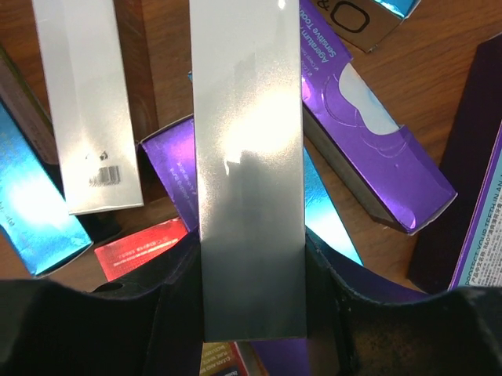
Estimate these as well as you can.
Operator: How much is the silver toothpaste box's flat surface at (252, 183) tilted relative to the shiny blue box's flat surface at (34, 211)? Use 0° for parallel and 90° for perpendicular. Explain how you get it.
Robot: Normal (right, down, forward): x=0.00, y=0.00, z=-1.00
Other normal: x=0.04, y=0.05, z=-1.00
Result: 3°
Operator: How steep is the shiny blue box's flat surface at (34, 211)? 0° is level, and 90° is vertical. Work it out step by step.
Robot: Normal (right, down, forward): x=0.04, y=0.05, z=-1.00
Up: x=0.13, y=0.05, z=-0.99
Result: 5°
